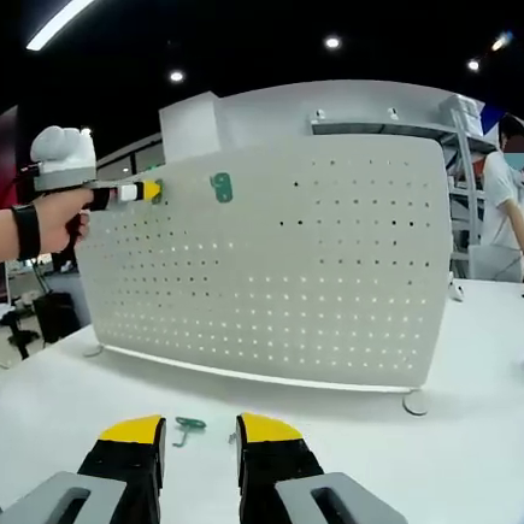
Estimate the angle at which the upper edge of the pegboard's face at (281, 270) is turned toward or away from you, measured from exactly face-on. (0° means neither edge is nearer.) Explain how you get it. Normal (right, down, forward): [-0.27, 0.20, -0.94]
Result: Toward me by 13 degrees
